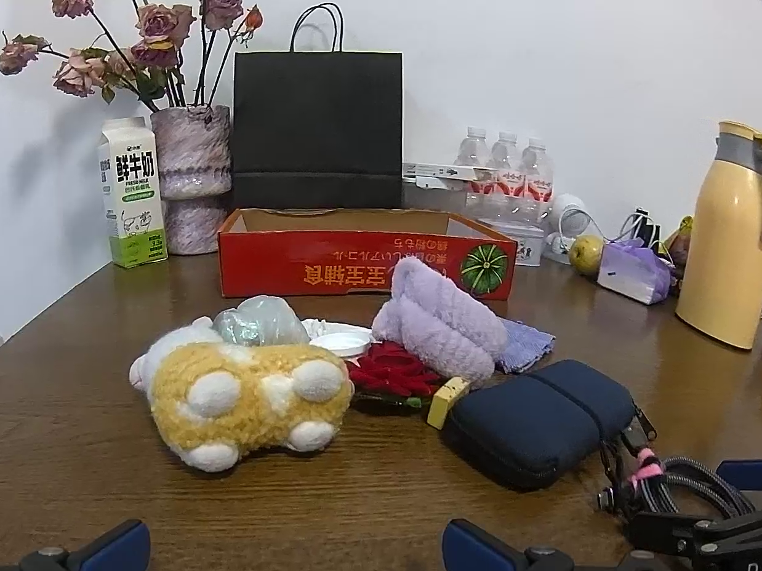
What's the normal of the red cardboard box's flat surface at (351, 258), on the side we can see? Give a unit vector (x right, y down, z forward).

[0.19, 0.33, -0.92]

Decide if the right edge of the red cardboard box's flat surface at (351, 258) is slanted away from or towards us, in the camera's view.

Away

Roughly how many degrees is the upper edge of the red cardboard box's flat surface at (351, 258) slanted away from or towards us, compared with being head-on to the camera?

16 degrees towards

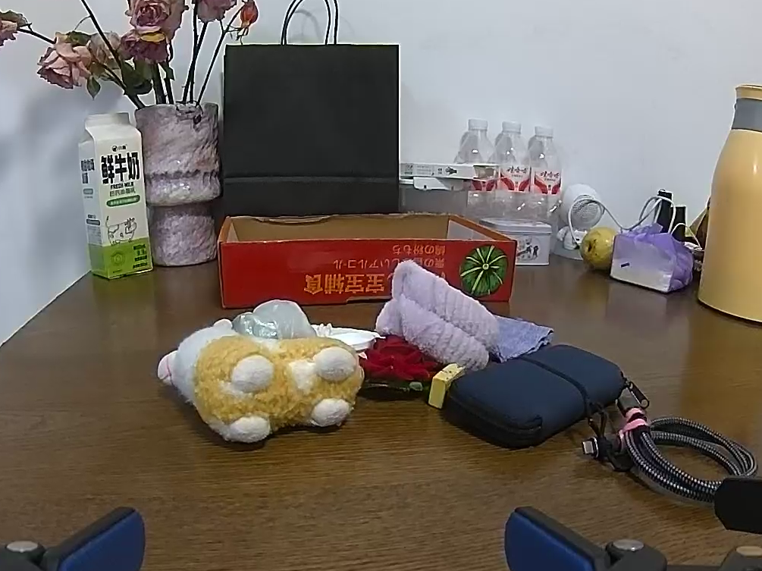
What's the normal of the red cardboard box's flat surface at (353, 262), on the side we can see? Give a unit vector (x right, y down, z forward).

[0.21, 0.29, -0.94]

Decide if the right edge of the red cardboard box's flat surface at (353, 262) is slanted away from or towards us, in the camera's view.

Away

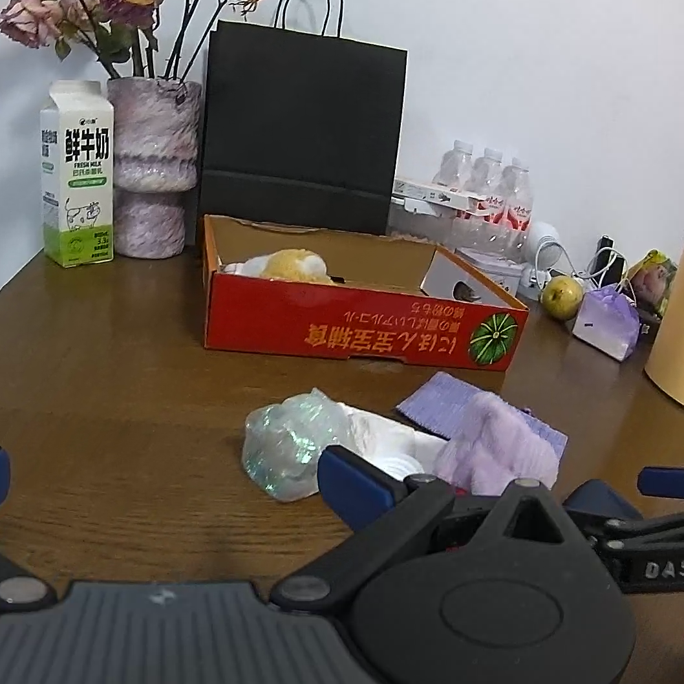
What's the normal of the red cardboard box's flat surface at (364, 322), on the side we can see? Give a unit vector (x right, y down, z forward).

[0.25, 0.50, -0.83]

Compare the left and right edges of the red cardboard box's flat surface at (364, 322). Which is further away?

Right

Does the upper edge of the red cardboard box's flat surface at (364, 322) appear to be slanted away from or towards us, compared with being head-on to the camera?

Towards

